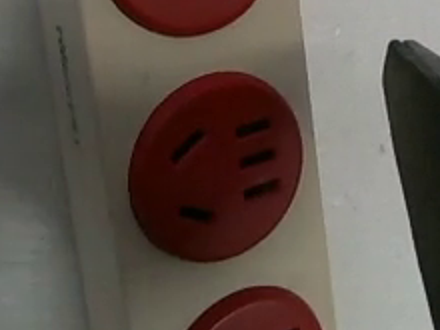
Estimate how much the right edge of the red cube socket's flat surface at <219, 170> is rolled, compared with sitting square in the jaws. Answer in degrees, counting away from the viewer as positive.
27
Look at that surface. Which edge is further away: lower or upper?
The lower edge.
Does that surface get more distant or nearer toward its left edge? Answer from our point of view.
Nearer.
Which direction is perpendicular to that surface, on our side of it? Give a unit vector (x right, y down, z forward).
(0.46, 0.31, -0.83)
